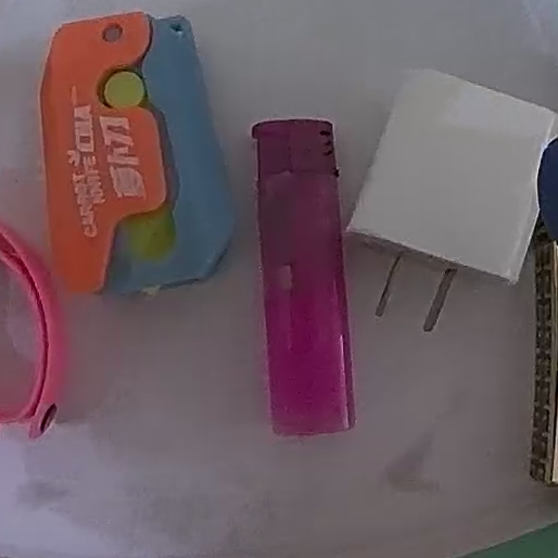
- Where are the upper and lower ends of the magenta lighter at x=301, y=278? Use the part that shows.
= x=288, y=119 and x=313, y=434
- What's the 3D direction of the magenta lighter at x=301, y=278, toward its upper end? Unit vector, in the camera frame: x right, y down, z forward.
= (-0.07, -1.00, 0.00)
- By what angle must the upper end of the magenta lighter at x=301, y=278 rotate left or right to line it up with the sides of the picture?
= Turn it 5° right
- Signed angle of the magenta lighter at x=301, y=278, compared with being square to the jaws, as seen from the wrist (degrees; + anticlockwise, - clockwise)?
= 5
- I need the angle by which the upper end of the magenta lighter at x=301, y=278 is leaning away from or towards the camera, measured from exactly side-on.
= 0°
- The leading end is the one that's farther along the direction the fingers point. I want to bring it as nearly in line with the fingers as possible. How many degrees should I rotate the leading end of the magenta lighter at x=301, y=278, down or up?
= Turn it 46° down
